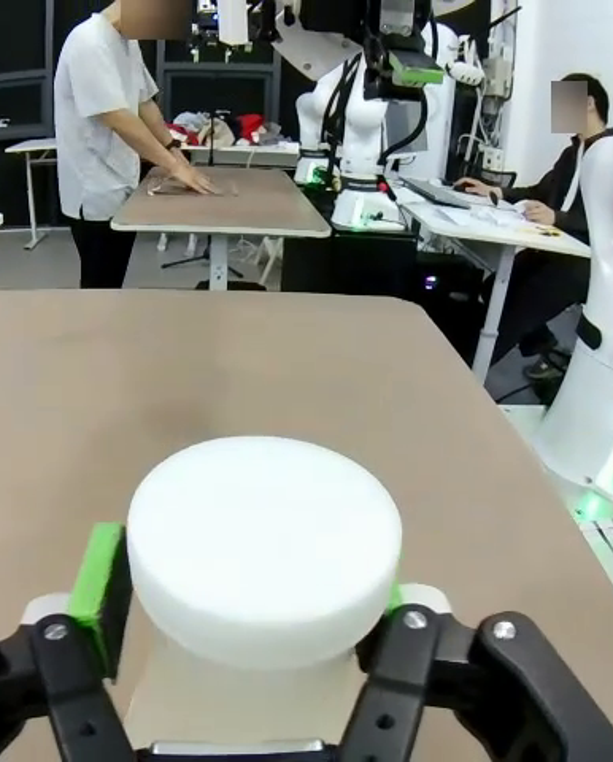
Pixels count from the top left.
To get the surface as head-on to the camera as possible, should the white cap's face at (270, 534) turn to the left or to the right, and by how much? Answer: 0°
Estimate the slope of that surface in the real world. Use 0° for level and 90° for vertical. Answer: 4°
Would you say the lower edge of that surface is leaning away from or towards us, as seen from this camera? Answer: towards
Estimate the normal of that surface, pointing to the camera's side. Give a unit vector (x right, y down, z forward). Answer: (0.03, -0.87, -0.50)
